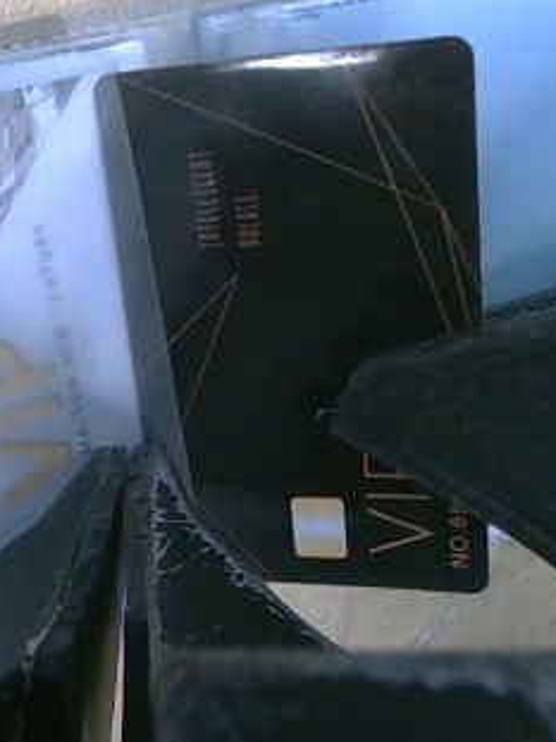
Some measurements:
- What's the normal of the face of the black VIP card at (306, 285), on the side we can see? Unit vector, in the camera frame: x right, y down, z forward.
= [-0.11, 0.35, -0.93]
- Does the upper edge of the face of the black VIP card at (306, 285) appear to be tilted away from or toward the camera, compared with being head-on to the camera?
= Toward
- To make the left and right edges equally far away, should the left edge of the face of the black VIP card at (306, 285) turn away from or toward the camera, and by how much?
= Turn it toward the camera by 5°
